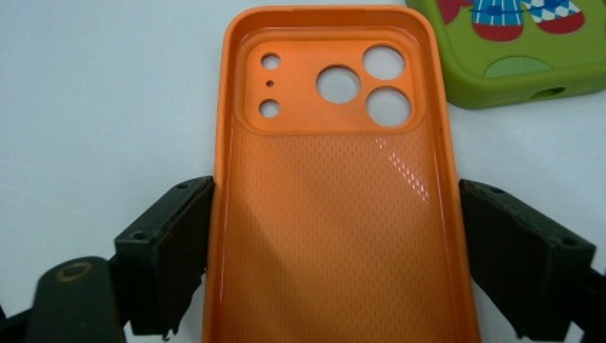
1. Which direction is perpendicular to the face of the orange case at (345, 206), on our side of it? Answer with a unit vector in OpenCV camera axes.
(0.00, -0.27, -0.96)
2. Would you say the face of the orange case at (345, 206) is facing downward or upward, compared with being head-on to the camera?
Up.
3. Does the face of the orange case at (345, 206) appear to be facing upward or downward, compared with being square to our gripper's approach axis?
Up.
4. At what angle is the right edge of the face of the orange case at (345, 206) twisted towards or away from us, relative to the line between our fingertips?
0°.
